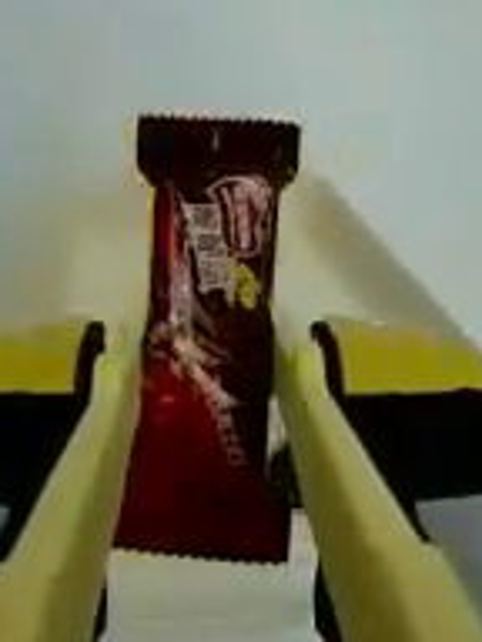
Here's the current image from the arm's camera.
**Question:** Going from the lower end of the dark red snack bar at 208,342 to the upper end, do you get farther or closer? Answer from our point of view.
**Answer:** Farther

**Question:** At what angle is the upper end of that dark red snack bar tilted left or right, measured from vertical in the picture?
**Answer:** Right by 2 degrees

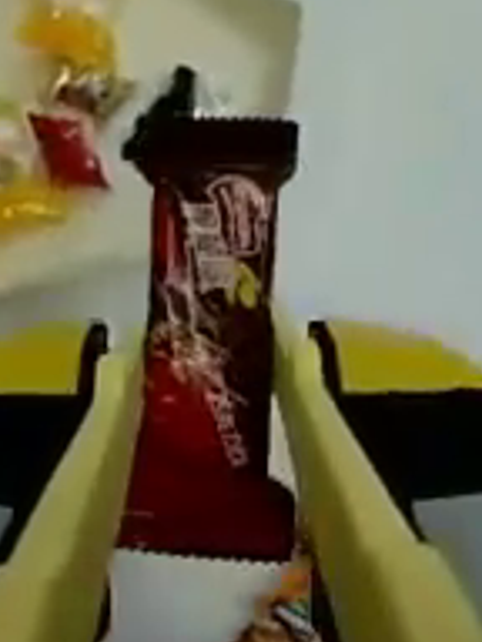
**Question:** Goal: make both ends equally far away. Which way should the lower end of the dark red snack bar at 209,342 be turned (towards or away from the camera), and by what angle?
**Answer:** Turn it away from the camera by 11 degrees

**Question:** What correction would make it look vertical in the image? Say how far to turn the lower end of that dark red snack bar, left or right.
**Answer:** Turn it right by 1 degree

